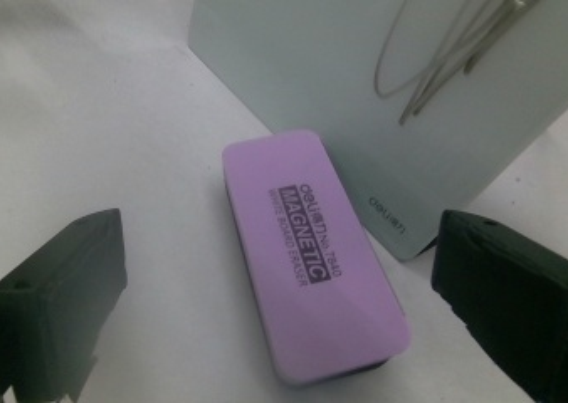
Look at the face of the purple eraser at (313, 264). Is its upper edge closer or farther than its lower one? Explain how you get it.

Normal (right, down, forward): [0.05, -0.54, -0.84]
Result: Farther

